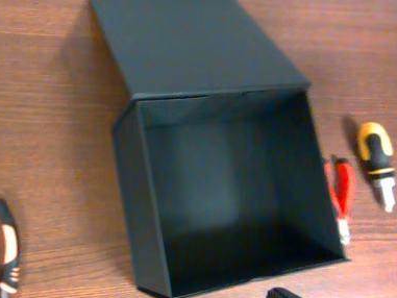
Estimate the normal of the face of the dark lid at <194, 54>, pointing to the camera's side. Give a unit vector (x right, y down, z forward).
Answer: [0.33, -0.66, -0.68]
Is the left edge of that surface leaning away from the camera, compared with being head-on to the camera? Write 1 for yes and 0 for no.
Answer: 0
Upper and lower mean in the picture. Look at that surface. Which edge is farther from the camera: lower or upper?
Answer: The upper edge
